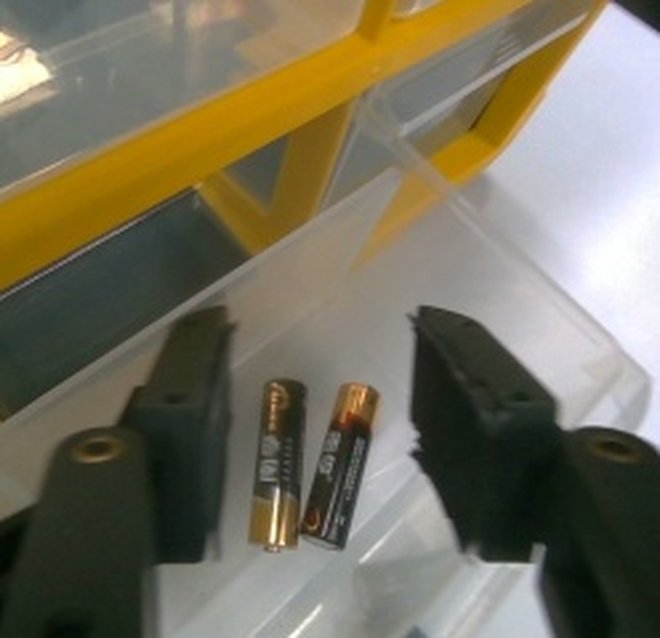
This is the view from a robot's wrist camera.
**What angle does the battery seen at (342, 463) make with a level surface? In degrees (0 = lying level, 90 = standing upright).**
0 deg

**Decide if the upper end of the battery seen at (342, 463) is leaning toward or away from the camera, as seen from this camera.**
away from the camera

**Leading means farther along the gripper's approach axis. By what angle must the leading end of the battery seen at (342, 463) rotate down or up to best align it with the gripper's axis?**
turn it down by 42 deg

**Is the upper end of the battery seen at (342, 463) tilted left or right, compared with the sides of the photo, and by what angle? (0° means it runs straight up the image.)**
right by 15 deg

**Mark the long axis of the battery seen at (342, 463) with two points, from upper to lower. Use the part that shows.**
(363, 384) and (320, 545)

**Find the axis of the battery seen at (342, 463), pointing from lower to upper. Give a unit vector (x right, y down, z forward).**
x=0.26, y=-0.82, z=0.51

